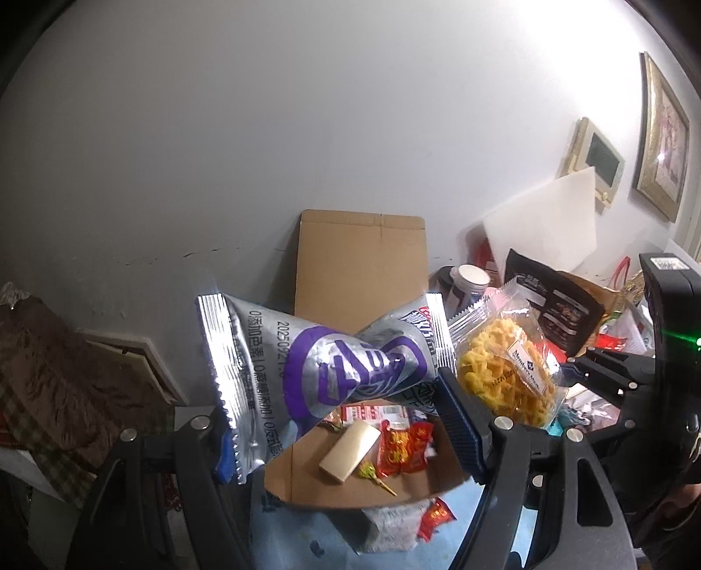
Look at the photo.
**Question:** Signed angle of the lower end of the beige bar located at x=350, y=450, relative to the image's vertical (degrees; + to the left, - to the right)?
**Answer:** 38

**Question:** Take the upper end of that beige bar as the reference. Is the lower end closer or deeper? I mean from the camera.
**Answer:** Closer.

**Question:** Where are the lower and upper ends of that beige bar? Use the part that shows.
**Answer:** x=329, y=476 and x=370, y=424

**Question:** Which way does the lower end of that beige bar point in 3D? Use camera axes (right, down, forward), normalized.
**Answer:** (-0.57, 0.51, -0.65)

